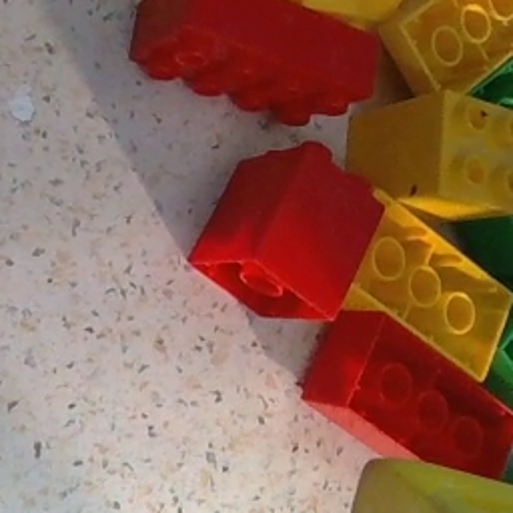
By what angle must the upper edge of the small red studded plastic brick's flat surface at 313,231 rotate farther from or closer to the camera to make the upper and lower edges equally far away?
Turn it 5 degrees closer to the camera.

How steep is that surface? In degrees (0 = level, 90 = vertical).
0 degrees.

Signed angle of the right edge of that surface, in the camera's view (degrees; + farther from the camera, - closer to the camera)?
41

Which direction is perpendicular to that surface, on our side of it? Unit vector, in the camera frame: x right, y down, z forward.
(0.60, -0.04, -0.80)

